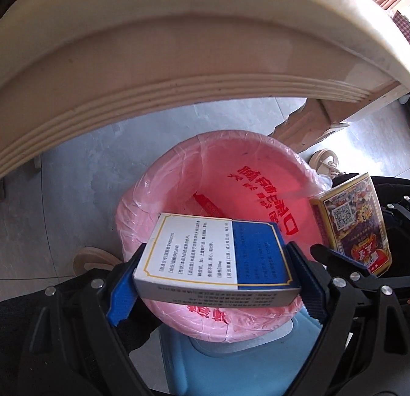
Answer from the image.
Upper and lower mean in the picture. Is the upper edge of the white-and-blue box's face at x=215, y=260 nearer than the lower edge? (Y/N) N
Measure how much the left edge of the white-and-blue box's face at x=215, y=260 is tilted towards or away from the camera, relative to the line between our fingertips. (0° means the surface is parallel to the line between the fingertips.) Towards by 6 degrees.
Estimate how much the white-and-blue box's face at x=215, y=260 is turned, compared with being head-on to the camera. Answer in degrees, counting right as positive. 7
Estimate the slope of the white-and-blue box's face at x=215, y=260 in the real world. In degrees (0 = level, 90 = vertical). 54 degrees.
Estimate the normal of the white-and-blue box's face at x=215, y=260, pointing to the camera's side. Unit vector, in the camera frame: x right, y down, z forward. (0.07, -0.87, -0.48)
